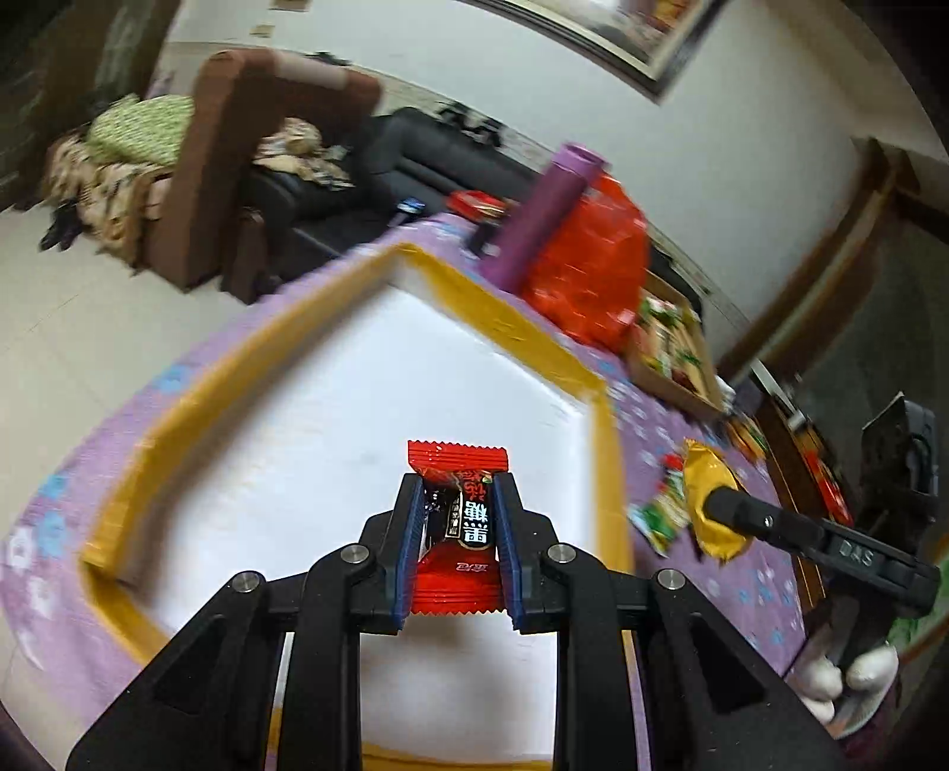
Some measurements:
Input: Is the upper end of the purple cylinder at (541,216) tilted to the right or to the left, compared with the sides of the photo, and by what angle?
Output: 33 degrees to the right
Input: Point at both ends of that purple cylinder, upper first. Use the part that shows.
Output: (586,147) and (495,286)
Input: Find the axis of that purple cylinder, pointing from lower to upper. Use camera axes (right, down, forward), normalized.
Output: [0.51, -0.73, -0.46]
